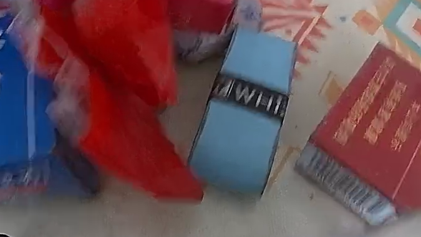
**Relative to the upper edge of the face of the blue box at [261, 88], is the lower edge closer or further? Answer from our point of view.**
Closer.

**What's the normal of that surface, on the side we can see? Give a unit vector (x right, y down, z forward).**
(0.12, -0.48, -0.87)

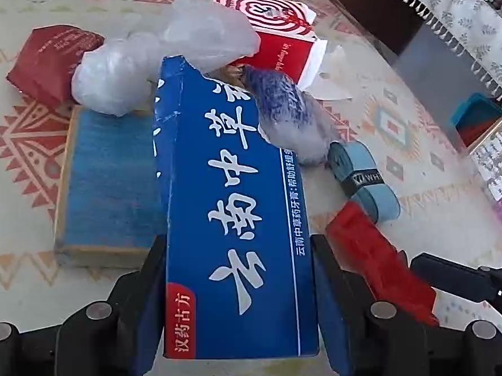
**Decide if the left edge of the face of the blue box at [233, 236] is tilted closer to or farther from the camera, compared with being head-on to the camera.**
Closer.

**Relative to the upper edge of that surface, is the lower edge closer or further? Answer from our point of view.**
Closer.

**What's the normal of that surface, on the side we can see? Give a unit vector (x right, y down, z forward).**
(0.35, -0.45, -0.82)

